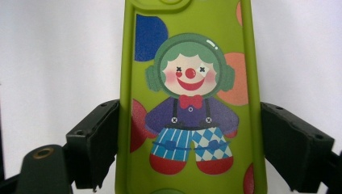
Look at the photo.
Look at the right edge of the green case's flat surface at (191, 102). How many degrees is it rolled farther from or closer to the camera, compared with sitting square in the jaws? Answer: Closer to the camera by 2°.
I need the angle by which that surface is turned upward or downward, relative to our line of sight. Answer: Upward by 8°.
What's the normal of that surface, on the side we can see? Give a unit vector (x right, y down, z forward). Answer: x=-0.02, y=-0.17, z=-0.99
